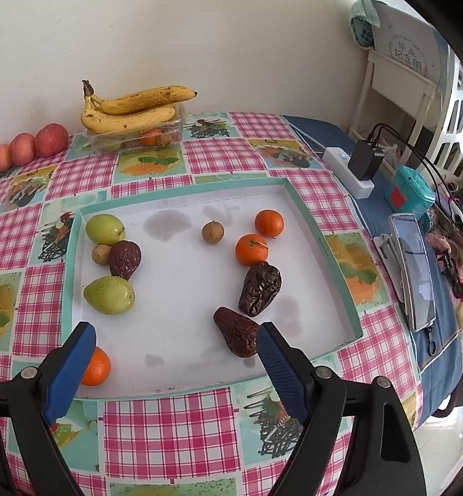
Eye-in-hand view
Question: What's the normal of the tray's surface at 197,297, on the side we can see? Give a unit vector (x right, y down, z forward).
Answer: (0.13, -0.56, -0.82)

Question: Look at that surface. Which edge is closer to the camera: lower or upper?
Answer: lower

